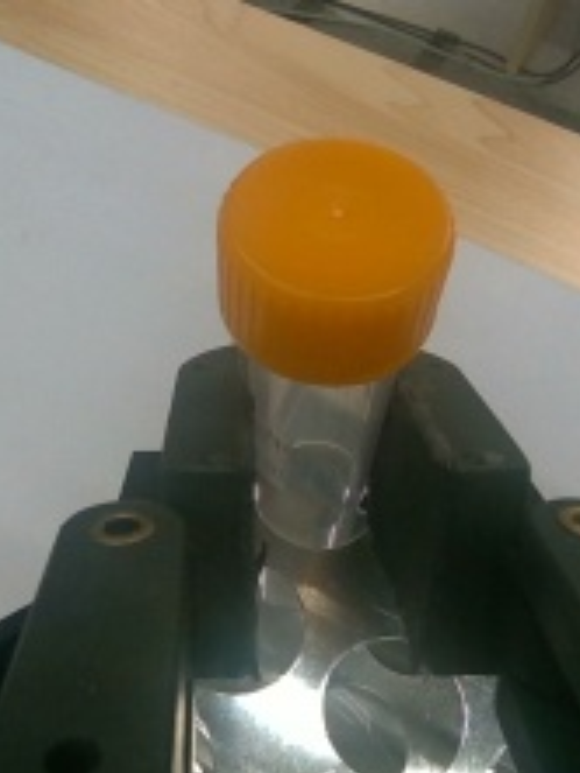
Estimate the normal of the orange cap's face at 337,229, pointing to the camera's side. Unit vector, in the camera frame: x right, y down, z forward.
(0.07, -0.52, -0.85)
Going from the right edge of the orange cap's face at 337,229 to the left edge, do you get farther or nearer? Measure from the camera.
Nearer
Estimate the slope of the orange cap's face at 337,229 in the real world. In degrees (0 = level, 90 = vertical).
3°
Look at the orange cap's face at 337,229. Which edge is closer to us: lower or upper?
The lower edge
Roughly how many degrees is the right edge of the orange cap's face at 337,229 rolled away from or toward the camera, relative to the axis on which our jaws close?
2° away from the camera
